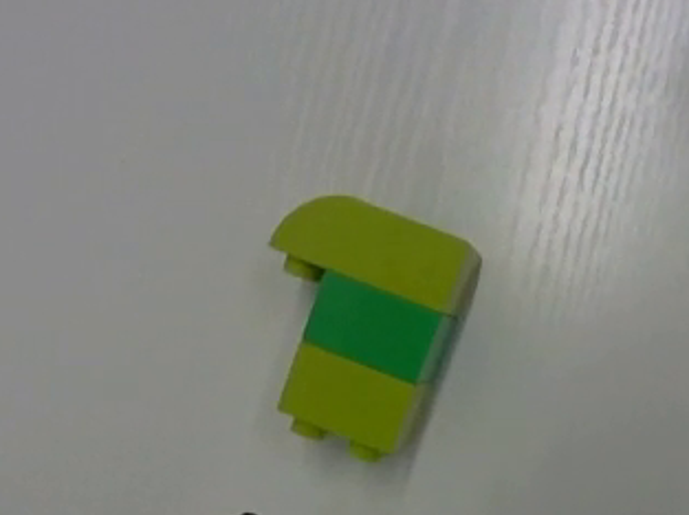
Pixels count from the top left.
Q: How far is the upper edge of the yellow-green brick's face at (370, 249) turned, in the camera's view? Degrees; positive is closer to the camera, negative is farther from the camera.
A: -7
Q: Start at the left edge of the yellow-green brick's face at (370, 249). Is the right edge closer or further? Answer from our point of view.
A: closer
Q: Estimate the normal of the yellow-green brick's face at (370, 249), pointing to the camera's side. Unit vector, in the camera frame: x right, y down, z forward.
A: x=-0.27, y=-0.10, z=-0.96
